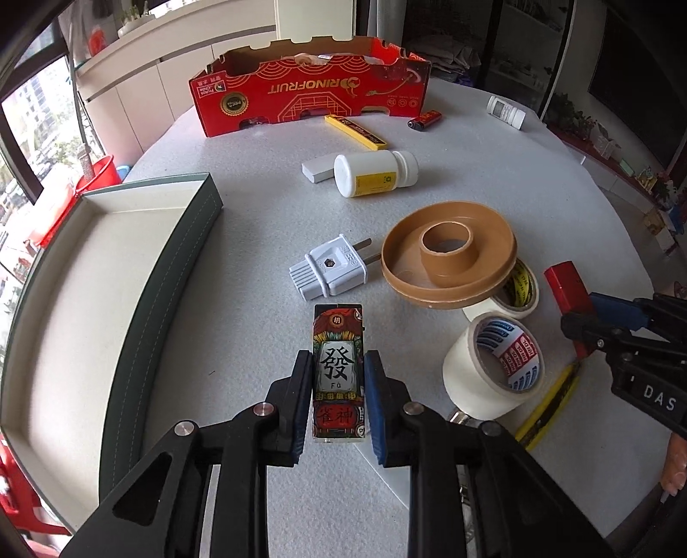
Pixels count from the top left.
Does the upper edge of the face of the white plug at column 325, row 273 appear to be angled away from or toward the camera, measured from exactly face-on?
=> Away.
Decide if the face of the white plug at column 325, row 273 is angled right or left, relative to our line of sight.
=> Left.
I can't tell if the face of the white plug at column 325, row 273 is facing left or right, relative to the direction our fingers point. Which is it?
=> Left.
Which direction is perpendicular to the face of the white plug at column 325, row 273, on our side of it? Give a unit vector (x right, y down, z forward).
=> x=-0.10, y=-0.49, z=-0.87
